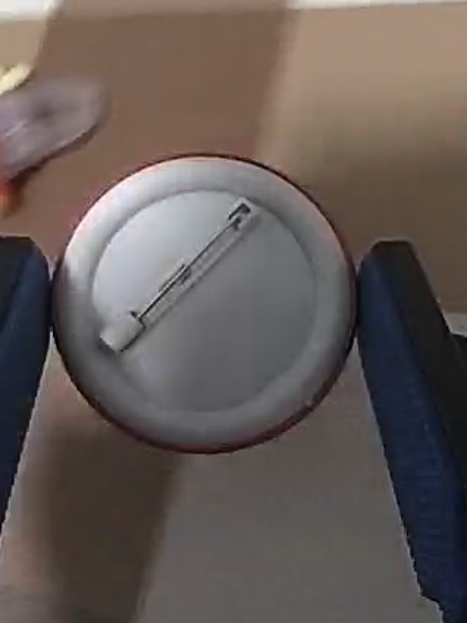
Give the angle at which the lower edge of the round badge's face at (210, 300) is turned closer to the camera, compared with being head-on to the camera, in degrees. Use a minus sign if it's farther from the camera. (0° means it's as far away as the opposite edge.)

7

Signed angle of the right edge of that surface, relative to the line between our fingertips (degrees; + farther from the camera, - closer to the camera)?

-6

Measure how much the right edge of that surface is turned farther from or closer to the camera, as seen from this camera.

Closer by 6°.

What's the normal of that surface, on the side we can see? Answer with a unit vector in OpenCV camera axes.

[-0.08, -0.11, -0.99]

